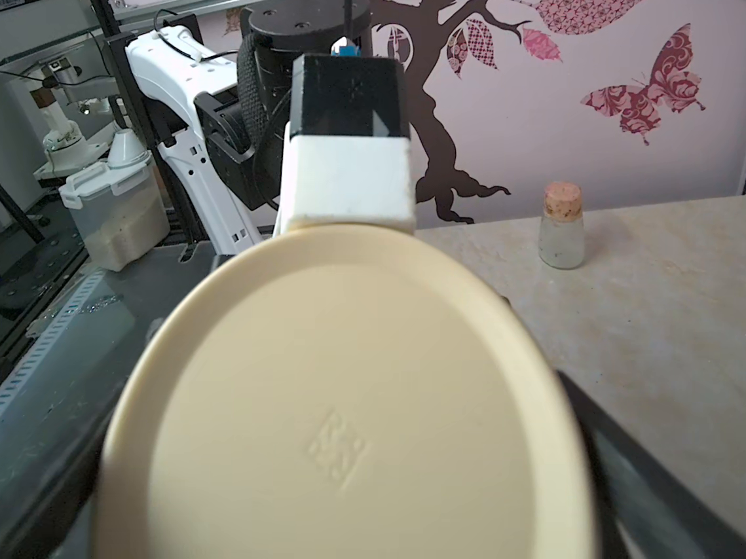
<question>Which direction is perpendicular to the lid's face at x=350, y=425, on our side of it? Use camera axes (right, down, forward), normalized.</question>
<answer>[-0.01, -0.40, -0.91]</answer>
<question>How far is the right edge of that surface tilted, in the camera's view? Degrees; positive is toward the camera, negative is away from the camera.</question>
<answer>3</answer>
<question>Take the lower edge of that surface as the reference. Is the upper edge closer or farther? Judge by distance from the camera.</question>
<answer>Farther.</answer>
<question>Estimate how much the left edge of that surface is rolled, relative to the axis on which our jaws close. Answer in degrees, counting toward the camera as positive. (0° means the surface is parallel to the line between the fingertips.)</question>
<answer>-4</answer>
